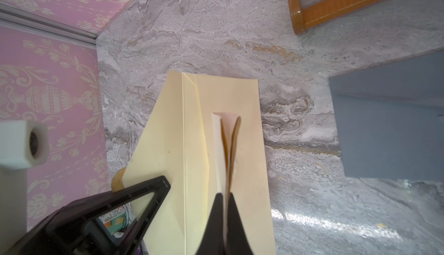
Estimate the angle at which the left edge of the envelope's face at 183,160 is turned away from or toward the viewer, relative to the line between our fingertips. toward the viewer by 29 degrees
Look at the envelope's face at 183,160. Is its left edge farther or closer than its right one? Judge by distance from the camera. closer
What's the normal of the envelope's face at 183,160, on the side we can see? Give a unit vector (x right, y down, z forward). (0.48, -0.12, -0.87)
